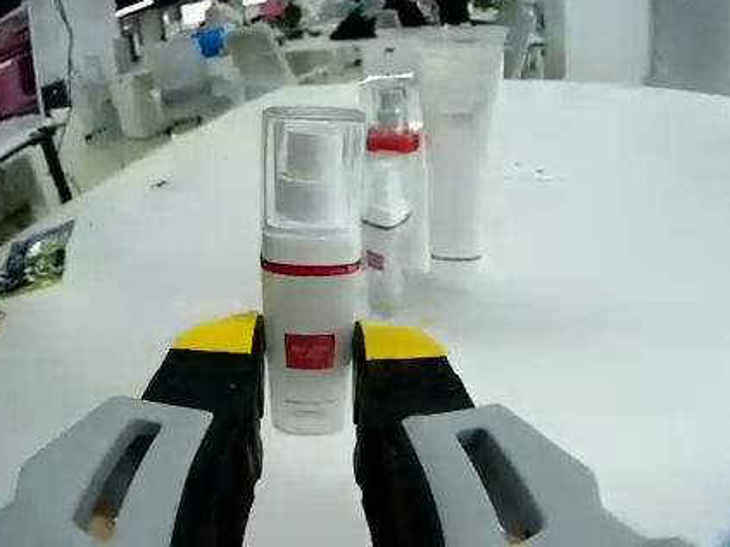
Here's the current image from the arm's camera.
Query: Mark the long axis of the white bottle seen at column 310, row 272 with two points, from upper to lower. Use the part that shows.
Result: column 313, row 107 and column 307, row 433
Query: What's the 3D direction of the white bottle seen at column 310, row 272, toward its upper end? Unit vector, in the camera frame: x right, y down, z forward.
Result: [0.06, -0.89, -0.46]
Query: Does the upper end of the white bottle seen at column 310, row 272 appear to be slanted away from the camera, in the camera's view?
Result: no
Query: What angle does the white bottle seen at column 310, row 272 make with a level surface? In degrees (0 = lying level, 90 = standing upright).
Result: 75°
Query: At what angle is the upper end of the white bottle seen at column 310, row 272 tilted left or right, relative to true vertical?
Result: right by 10°
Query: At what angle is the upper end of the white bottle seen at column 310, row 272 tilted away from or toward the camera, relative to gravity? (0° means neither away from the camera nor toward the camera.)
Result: away by 12°
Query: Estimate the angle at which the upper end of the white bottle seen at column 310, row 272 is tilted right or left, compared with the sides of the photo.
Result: right by 1°
